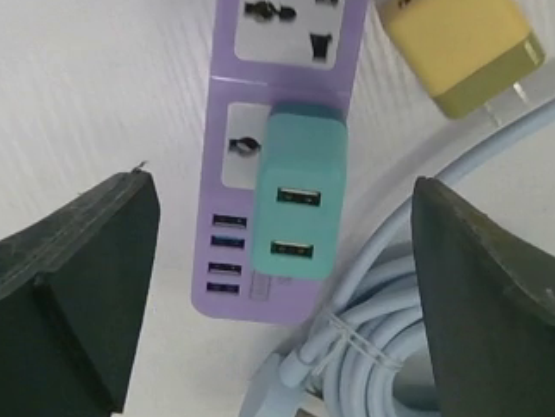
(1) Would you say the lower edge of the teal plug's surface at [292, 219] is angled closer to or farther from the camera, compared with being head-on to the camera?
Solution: Farther
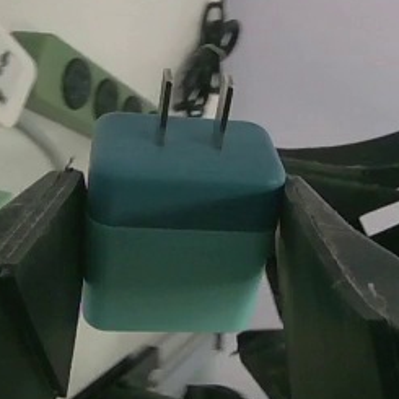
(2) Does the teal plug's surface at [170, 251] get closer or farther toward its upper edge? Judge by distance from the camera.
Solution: Closer
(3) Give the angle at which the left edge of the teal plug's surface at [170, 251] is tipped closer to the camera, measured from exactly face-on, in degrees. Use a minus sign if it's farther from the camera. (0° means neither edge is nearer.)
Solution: 5
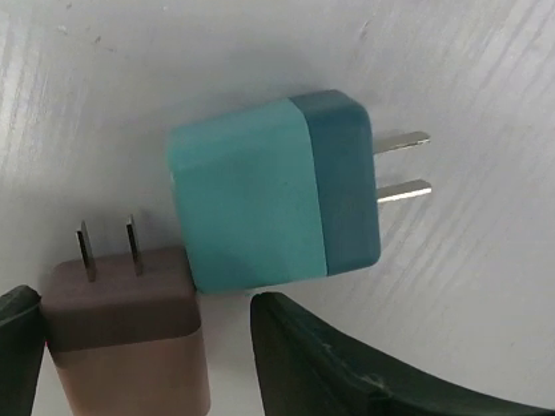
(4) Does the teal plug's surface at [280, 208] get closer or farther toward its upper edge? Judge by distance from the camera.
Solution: Closer
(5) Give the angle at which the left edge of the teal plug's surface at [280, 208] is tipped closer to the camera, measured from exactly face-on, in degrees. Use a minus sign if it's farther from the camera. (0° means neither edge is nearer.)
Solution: 6
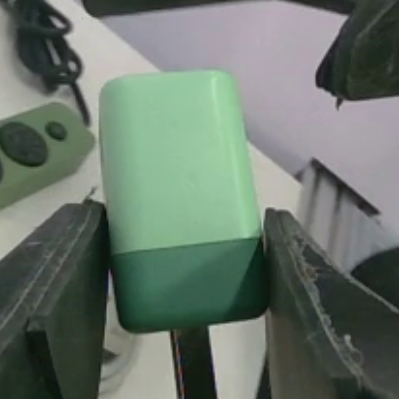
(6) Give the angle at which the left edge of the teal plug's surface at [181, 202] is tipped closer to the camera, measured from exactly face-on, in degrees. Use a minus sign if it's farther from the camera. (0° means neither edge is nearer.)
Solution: 2
